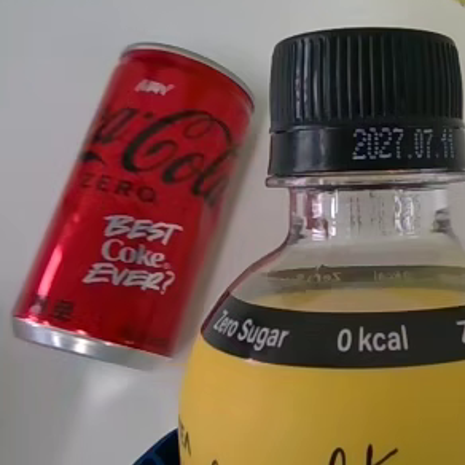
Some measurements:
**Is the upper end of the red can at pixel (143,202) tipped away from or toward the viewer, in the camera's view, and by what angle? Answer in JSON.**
{"direction": "away", "degrees": 13}

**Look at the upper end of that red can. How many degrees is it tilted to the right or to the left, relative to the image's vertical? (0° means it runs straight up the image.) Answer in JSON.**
{"direction": "right", "degrees": 20}

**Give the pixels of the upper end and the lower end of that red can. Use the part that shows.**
(196,55) and (89,356)

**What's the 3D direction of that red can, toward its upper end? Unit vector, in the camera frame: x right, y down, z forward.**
[0.28, -0.94, 0.21]

